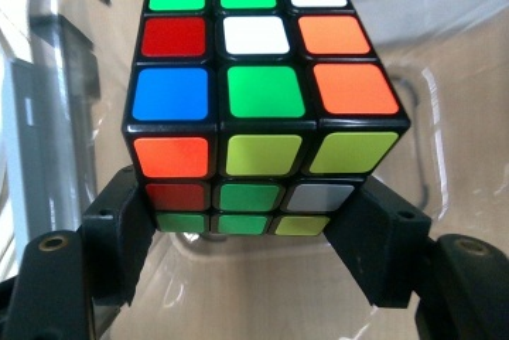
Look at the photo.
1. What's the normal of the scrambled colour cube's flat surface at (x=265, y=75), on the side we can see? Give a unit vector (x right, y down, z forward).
(0.11, -0.46, -0.88)
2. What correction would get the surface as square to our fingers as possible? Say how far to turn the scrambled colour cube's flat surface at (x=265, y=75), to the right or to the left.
Turn it to the right by 2°
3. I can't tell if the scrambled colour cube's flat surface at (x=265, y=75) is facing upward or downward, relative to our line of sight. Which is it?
Upward
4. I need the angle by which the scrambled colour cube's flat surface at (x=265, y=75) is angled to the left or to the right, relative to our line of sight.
To the right by 10°
